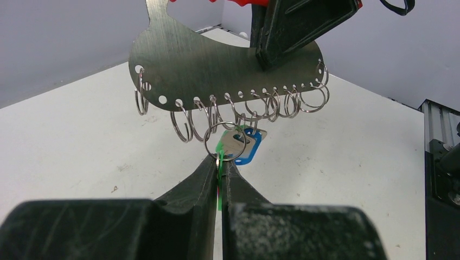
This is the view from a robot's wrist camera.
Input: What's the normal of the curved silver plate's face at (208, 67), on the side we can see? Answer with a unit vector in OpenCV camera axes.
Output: [0.55, 0.00, -0.83]
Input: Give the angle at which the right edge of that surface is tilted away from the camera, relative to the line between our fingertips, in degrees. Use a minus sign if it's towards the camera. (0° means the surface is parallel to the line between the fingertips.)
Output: 34
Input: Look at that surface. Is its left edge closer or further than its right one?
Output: Closer
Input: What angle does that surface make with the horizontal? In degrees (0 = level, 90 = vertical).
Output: 50°
